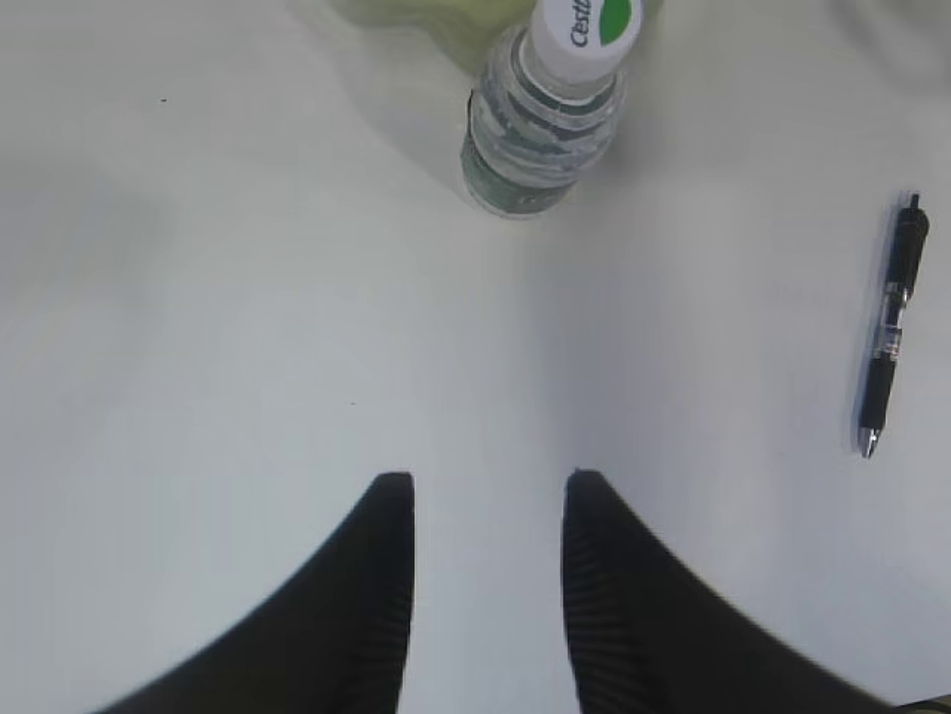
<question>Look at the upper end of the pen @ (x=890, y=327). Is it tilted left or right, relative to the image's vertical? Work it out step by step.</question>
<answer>Ends: upper (x=917, y=194); lower (x=864, y=457)
Result: Right.</answer>
